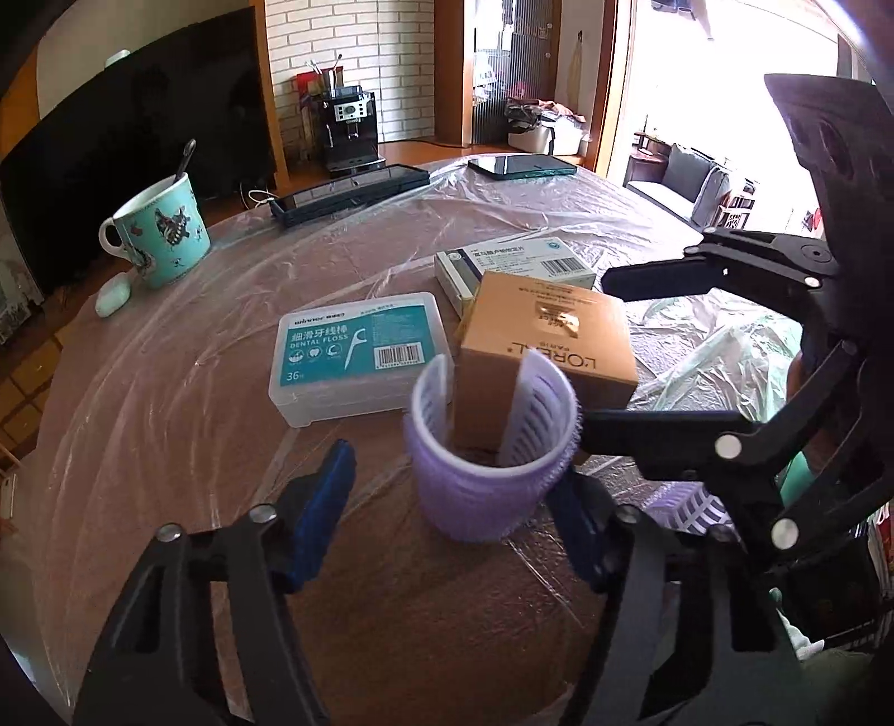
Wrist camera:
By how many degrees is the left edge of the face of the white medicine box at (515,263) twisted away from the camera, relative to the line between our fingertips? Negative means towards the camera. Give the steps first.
Normal (right, down, forward): [0.00, -0.65, -0.76]
Line between the fingertips: [1.00, 0.01, 0.02]
Result: 2
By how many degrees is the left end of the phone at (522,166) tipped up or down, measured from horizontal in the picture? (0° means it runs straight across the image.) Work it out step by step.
Ends: left (468,169); right (577,167)
Result: down by 1°
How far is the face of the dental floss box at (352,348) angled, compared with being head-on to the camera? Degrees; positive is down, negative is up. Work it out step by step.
Normal (right, down, forward): [0.02, -0.63, -0.77]
Result: -43
